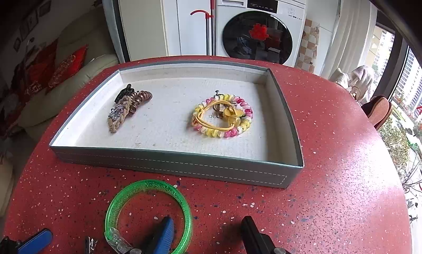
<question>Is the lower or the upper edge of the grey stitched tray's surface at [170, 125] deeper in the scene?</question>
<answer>The upper edge.</answer>
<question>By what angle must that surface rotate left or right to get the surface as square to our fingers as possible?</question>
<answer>Turn it right by 2 degrees.</answer>
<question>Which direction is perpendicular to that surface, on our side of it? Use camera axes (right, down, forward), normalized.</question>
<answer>(0.00, -0.74, -0.67)</answer>
